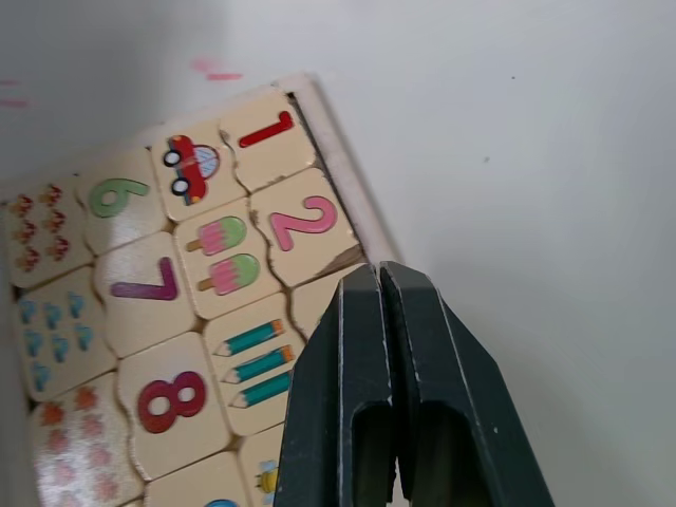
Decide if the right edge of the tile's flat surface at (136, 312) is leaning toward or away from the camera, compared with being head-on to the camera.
Toward the camera.

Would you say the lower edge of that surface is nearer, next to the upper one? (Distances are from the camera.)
Yes.

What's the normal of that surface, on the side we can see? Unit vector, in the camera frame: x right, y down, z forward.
[-0.08, -0.32, -0.94]

